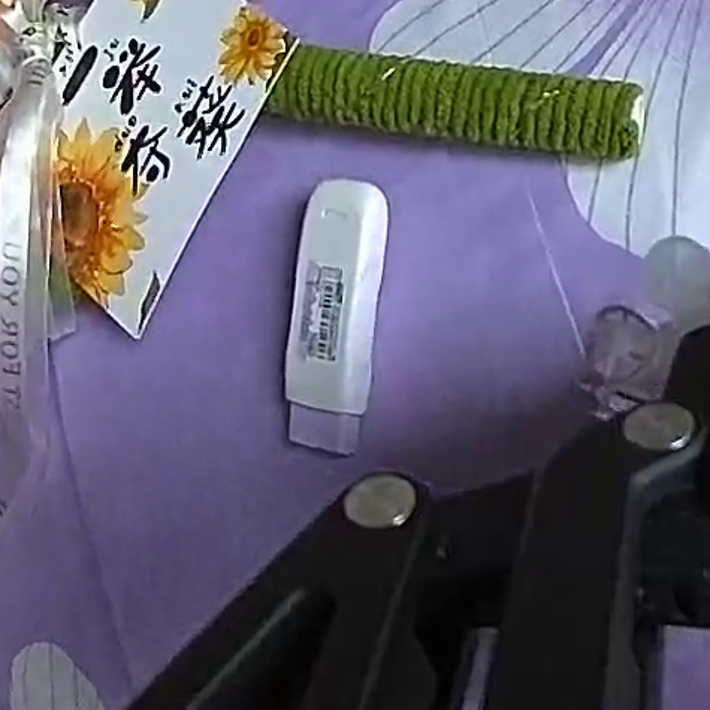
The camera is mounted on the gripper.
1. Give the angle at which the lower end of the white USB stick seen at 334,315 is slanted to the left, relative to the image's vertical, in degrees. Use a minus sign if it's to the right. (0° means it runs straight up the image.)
6
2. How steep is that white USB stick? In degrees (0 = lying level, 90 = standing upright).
5 degrees.
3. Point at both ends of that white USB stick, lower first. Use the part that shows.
323,452 and 354,179
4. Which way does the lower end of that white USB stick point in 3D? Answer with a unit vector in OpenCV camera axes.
[-0.14, 0.99, 0.02]
